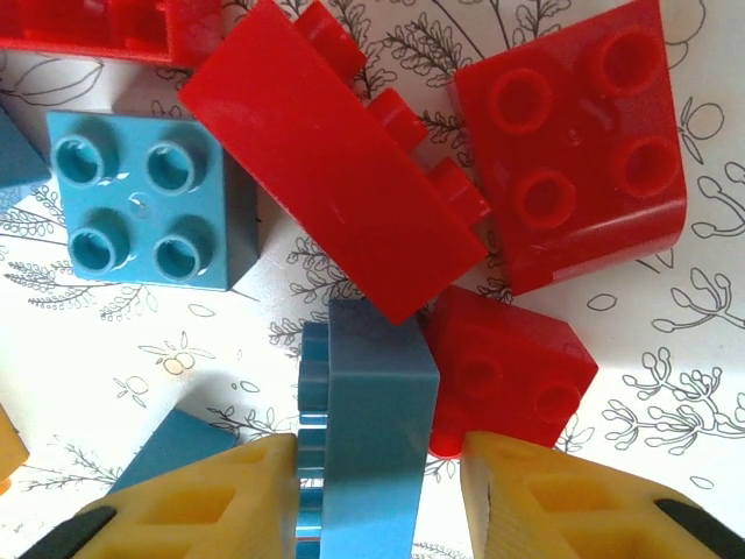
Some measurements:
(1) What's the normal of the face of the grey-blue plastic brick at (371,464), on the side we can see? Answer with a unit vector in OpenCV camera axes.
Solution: x=0.10, y=0.36, z=-0.93
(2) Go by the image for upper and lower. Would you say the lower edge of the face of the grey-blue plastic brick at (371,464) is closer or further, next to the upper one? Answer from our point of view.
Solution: Further.
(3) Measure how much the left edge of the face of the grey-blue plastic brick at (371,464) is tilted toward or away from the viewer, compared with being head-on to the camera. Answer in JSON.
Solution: {"direction": "toward", "degrees": 8}
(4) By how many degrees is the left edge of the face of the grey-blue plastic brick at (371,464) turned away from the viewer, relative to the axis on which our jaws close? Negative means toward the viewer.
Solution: -6
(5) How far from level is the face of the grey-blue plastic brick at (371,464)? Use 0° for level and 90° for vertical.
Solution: 10°.
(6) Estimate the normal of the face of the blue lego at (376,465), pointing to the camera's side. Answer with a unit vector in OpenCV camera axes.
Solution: x=0.10, y=0.36, z=-0.93
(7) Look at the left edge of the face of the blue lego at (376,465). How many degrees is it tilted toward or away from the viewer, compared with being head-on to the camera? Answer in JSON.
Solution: {"direction": "toward", "degrees": 8}
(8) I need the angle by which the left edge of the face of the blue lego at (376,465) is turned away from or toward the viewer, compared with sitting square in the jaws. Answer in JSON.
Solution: {"direction": "toward", "degrees": 6}
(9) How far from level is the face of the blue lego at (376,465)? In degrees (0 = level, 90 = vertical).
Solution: 10°.
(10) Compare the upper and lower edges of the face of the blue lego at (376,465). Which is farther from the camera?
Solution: Lower.
